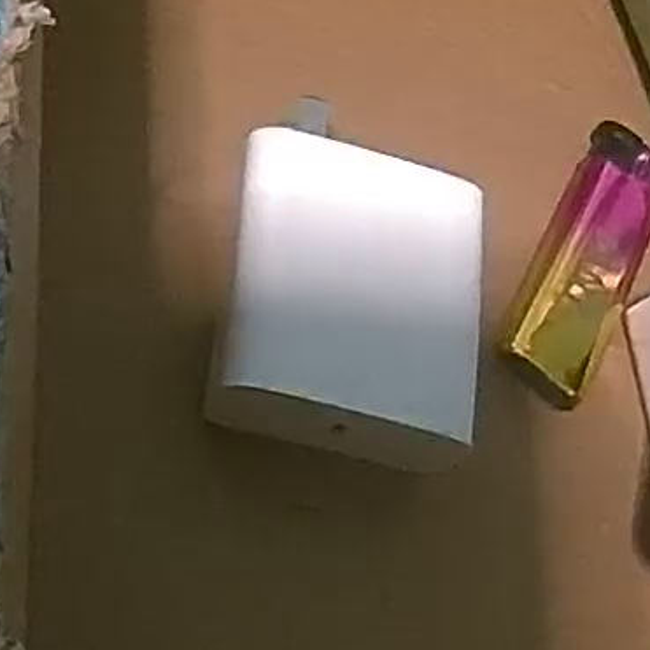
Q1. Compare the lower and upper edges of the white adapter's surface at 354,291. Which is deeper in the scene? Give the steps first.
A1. Normal (right, down, forward): (0.28, -0.35, -0.89)
Result: upper

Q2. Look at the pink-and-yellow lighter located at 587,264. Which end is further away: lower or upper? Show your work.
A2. Ends: lower 533,395; upper 635,133
Axis, upper to lower (right, down, forward): (-0.42, 0.80, -0.42)
Result: upper

